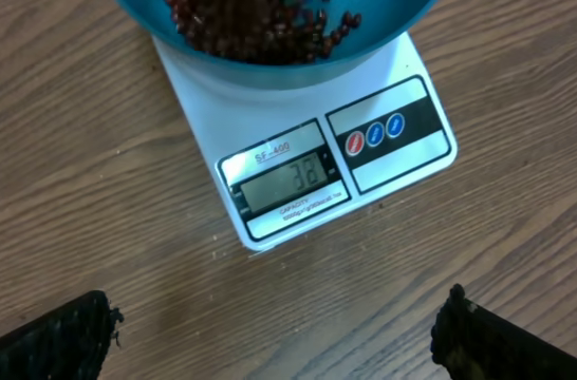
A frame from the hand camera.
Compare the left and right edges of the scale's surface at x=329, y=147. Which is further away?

right

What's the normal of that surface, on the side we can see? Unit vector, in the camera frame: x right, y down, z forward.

(0.09, -0.01, -1.00)

